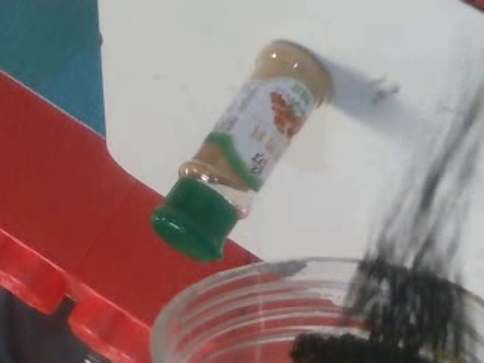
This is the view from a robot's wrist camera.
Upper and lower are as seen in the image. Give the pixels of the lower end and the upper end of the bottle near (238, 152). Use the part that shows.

(175, 248) and (306, 49)

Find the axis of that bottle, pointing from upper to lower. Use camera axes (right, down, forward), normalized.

[-0.52, 0.79, -0.33]

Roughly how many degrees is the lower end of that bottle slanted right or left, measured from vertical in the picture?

33 deg left

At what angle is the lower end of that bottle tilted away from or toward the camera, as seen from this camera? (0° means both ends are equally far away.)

21 deg toward

